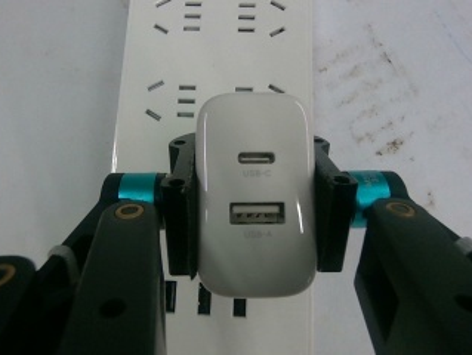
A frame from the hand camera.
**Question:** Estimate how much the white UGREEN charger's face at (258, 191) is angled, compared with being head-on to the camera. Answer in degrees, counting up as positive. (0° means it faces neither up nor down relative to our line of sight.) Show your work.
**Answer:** Normal (right, down, forward): [0.01, -0.17, -0.99]
Result: 7

